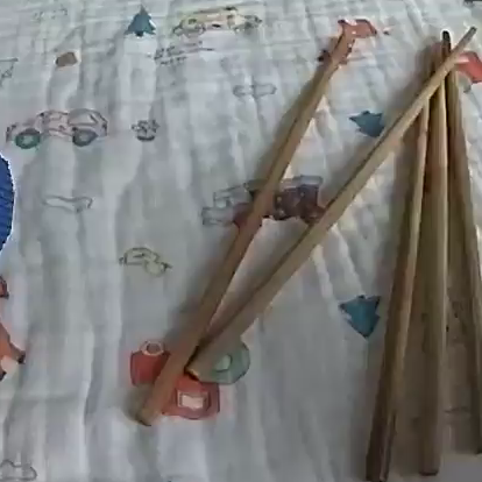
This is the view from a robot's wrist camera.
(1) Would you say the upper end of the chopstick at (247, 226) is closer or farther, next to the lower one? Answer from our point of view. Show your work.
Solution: Ends: upper (347, 24); lower (143, 423)
Axis, lower to upper (right, down, forward): x=0.38, y=-0.76, z=0.52
Result: Farther.
